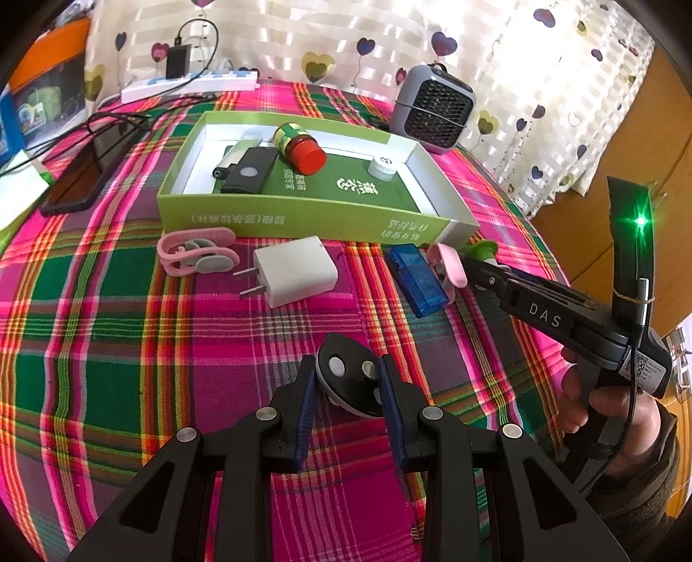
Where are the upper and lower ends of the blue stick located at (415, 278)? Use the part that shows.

(394, 244) and (435, 313)

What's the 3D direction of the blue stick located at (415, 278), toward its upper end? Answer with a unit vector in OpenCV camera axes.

[-0.40, -0.81, 0.42]

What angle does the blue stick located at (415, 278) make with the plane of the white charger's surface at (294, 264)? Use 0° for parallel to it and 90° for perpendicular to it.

2°

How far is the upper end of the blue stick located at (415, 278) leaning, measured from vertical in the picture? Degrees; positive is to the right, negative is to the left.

-31

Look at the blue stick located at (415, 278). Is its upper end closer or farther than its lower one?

farther

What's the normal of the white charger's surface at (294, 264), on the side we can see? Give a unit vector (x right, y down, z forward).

[0.28, -0.52, -0.80]

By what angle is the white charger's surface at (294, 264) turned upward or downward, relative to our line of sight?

35° up

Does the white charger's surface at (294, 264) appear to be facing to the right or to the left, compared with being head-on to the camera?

right

